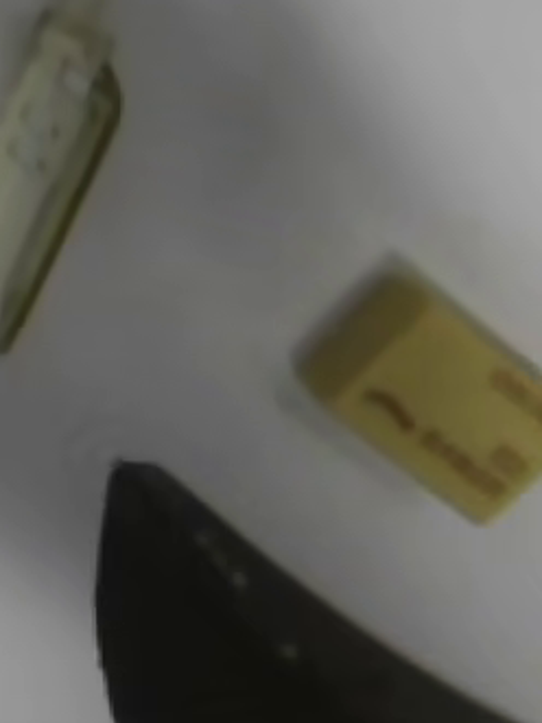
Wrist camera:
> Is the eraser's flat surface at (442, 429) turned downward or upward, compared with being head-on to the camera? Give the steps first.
Normal (right, down, forward): [0.22, 0.50, -0.84]
Result: Down
